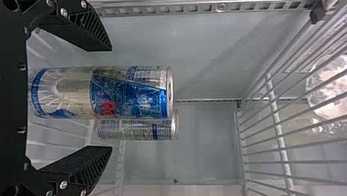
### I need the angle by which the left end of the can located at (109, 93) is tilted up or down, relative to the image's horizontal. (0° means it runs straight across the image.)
Down by 1 deg

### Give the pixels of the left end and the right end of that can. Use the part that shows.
(28, 94) and (173, 91)

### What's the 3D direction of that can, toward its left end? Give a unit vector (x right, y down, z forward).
[-1.00, 0.02, 0.02]

